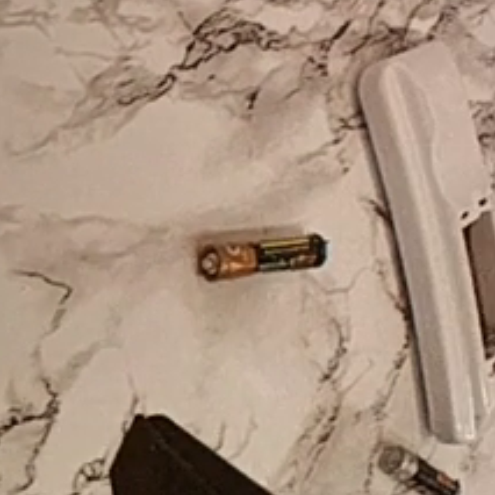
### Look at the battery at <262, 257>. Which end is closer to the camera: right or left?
The left end

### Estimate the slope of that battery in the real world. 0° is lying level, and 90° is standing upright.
1°

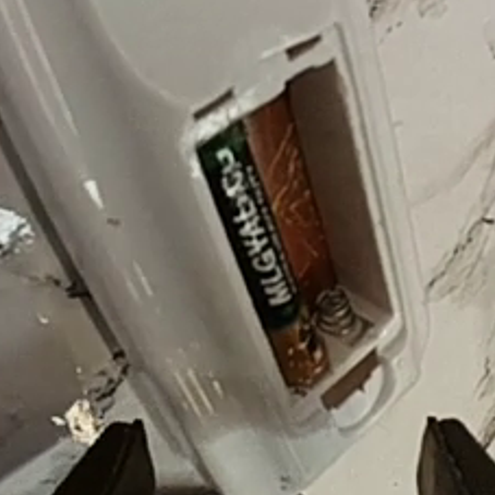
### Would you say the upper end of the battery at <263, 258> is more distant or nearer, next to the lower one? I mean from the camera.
Nearer

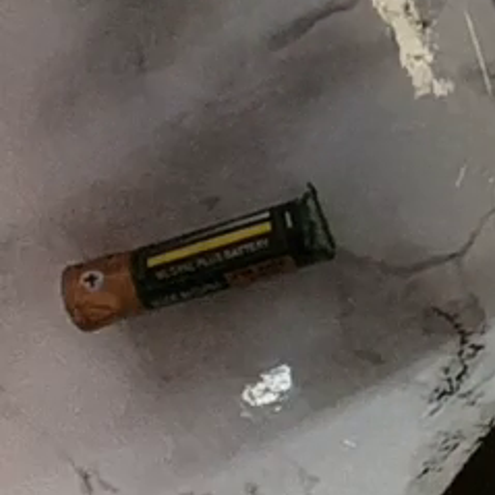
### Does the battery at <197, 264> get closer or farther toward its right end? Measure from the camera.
Closer

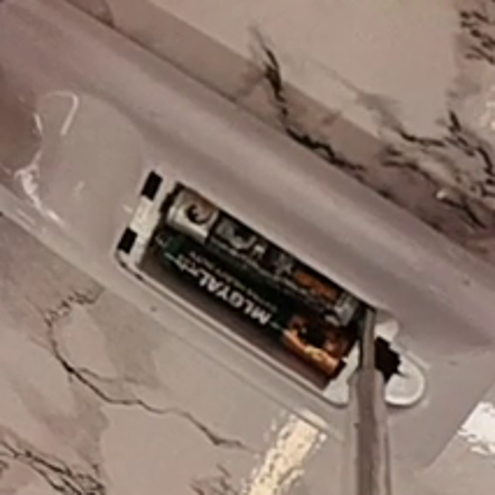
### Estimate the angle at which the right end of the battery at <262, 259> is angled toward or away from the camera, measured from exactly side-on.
Toward the camera by 7°

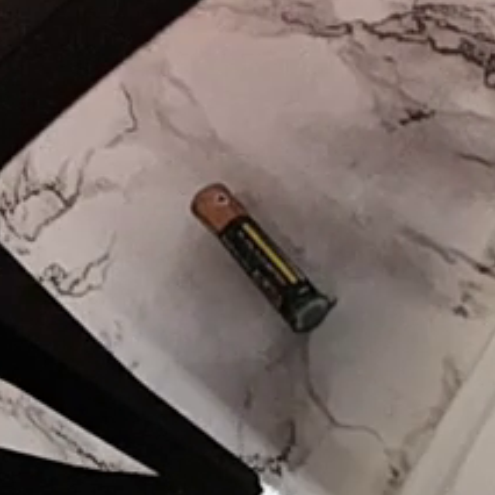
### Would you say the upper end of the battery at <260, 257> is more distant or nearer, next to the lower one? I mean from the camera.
More distant

